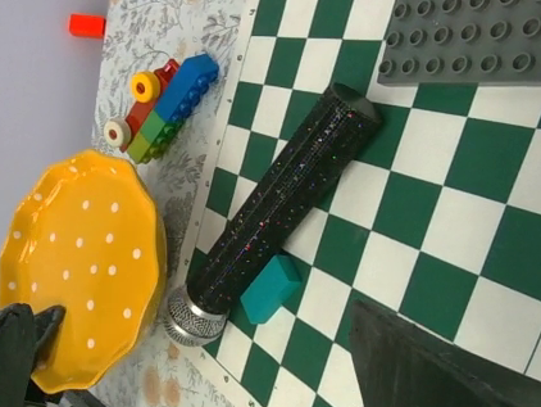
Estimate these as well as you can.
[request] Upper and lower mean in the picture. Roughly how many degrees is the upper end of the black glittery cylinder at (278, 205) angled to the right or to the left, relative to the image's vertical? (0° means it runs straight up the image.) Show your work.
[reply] Ends: upper (363, 97); lower (197, 306)
Result: Right by 38°.
